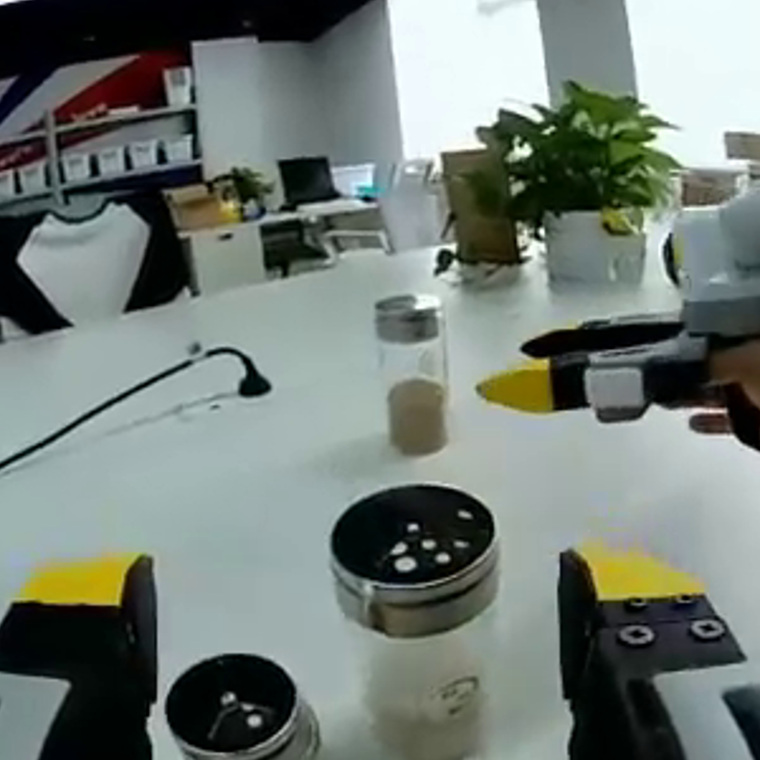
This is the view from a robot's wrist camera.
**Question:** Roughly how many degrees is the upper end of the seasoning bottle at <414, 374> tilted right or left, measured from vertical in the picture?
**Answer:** 5 degrees left.

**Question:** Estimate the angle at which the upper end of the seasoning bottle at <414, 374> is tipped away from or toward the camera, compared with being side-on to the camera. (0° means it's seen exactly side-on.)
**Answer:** 21 degrees toward the camera.

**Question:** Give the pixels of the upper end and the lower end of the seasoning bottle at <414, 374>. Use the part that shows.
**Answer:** <406, 294> and <422, 454>

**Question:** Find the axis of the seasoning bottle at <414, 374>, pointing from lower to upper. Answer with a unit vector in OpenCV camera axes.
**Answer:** (-0.11, -0.93, -0.35)

